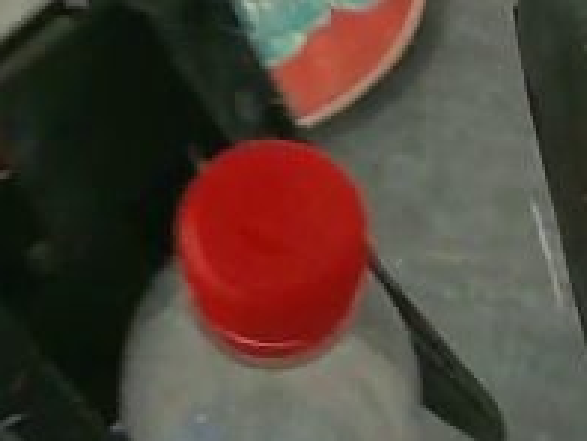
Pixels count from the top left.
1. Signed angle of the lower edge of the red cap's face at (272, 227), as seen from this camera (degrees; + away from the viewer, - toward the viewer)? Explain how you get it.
Normal (right, down, forward): x=0.00, y=-0.48, z=-0.88
Result: -28
